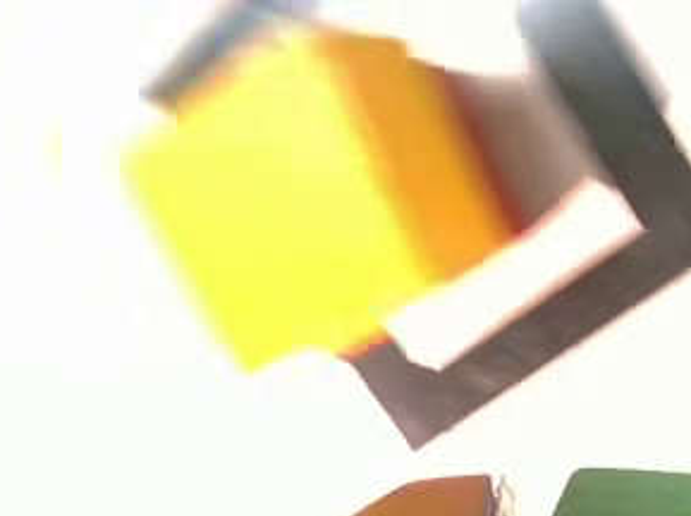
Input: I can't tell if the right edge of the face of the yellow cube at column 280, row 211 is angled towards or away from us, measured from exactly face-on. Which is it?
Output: Towards
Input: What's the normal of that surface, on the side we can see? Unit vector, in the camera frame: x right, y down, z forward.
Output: [-0.42, 0.18, -0.89]
